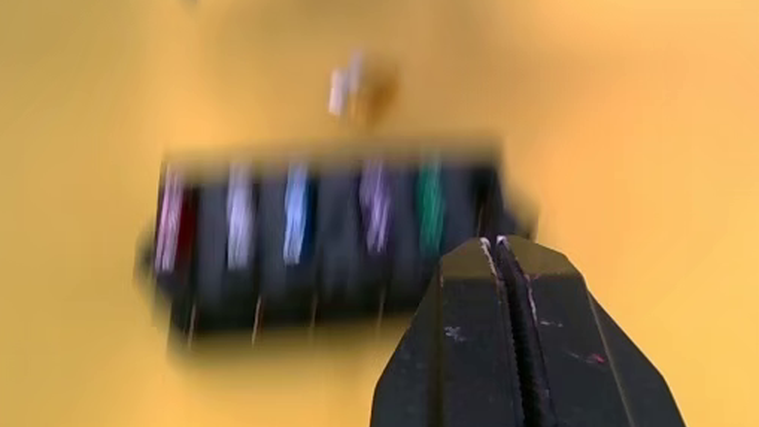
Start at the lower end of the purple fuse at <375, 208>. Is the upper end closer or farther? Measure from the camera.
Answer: Farther.
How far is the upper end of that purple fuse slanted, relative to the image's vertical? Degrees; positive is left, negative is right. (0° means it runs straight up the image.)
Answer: 3
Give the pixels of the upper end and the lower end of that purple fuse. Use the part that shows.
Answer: <373, 163> and <377, 253>
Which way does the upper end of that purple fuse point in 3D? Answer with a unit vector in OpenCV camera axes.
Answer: (-0.05, -0.93, 0.36)
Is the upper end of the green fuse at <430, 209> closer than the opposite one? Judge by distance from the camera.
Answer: No.
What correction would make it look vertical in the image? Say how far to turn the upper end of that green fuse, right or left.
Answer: Turn it right by 2 deg.
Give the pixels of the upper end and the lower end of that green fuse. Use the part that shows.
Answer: <429, 165> and <432, 254>
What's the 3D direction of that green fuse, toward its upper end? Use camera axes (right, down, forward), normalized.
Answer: (0.00, -0.93, 0.36)
